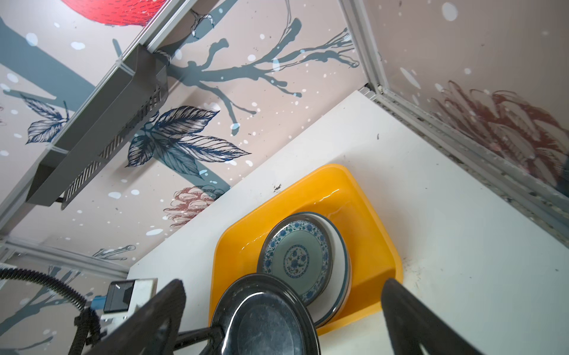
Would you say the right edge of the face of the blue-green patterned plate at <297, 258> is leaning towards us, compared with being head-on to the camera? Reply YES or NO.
YES
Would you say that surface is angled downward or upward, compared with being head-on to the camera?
up
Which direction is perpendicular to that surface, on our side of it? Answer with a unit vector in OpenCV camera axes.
[-0.56, -0.51, -0.65]
